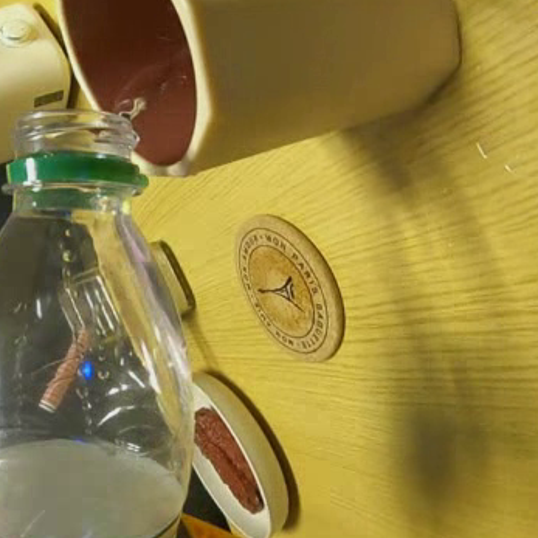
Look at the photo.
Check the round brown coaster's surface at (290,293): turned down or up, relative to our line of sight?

Down

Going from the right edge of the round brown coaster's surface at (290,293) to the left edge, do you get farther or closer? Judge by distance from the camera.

Farther

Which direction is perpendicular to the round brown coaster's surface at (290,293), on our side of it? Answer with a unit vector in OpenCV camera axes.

(-0.80, 0.37, -0.47)

